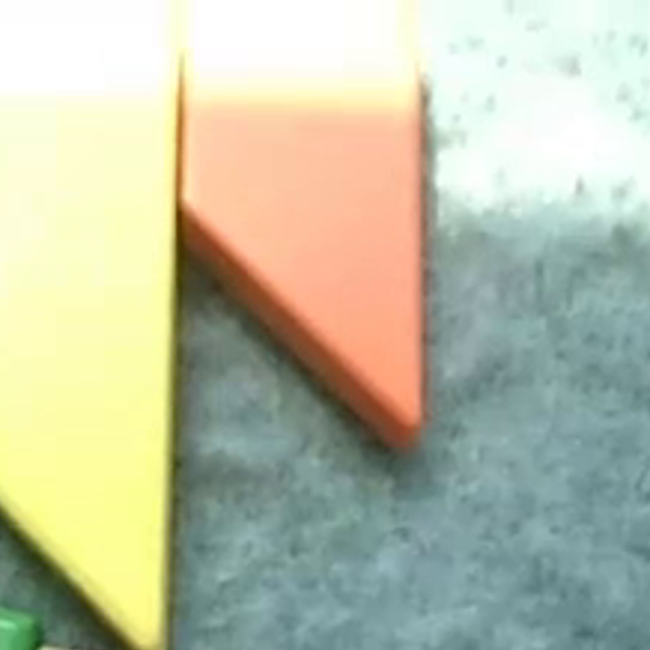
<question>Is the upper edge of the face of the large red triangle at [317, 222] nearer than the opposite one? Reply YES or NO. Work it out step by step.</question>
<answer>Normal (right, down, forward): (0.11, -0.45, -0.89)
Result: NO</answer>
